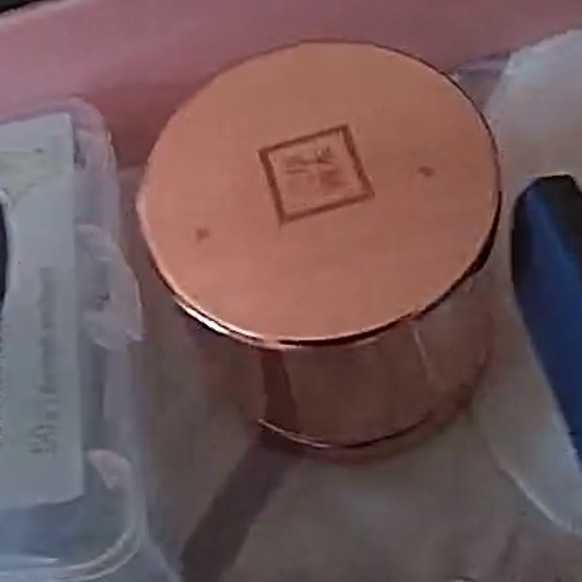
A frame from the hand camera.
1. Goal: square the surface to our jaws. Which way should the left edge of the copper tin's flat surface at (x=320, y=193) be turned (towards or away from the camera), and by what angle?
Turn it towards the camera by 9 deg
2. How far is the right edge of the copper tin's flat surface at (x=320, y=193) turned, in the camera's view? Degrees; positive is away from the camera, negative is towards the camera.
-6
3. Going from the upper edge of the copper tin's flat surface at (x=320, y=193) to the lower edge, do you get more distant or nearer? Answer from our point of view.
Nearer
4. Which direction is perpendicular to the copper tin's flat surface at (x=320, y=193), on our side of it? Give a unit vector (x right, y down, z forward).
(-0.11, -0.37, -0.92)
